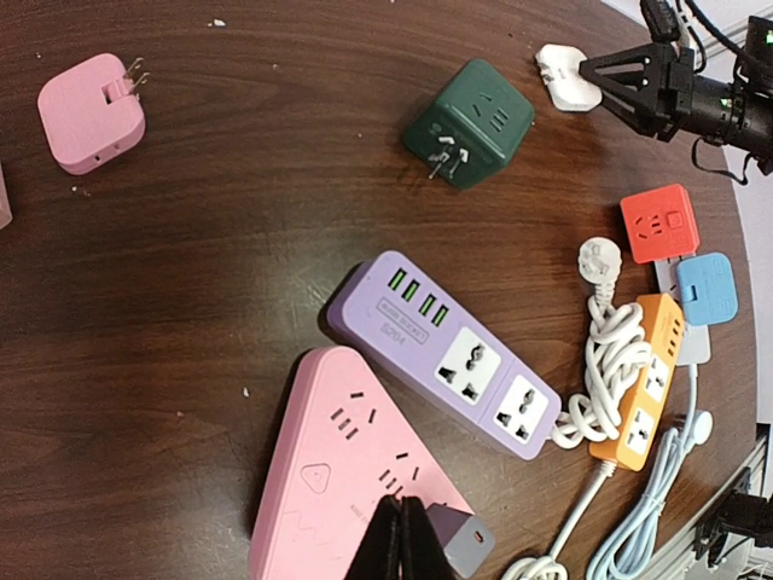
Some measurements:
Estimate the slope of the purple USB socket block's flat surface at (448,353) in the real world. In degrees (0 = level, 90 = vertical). 0°
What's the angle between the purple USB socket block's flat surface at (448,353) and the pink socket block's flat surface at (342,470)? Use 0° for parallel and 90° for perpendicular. 11°
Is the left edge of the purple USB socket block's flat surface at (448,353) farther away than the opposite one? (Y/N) N
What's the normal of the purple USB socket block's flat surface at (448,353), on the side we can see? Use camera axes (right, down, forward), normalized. [0.37, -0.11, -0.92]
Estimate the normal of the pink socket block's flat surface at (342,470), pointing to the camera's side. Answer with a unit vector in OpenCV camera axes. [0.51, -0.22, -0.83]
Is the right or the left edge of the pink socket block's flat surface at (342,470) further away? right
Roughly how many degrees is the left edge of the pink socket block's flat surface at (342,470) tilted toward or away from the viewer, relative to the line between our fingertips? 32° toward
